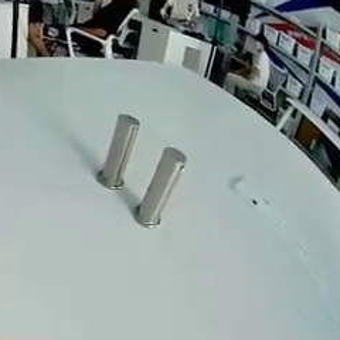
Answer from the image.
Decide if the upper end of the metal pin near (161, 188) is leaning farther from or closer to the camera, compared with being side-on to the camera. Closer
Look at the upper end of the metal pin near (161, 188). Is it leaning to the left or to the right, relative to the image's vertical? Right
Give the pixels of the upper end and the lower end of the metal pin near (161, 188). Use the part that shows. (176, 149) and (143, 225)
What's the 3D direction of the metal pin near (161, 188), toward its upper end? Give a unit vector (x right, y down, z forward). (0.40, -0.82, -0.41)
